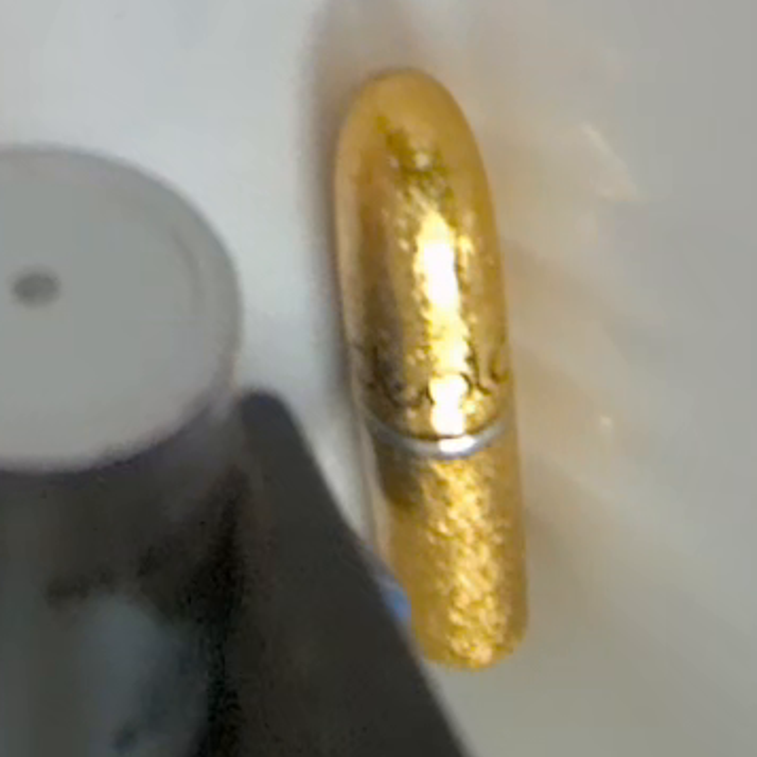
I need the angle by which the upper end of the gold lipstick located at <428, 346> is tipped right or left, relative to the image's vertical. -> Left by 8 deg.
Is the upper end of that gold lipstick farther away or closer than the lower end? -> Closer.
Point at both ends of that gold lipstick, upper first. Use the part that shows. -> <390, 69> and <470, 666>
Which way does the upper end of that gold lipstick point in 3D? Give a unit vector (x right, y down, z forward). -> [-0.09, -0.74, -0.67]
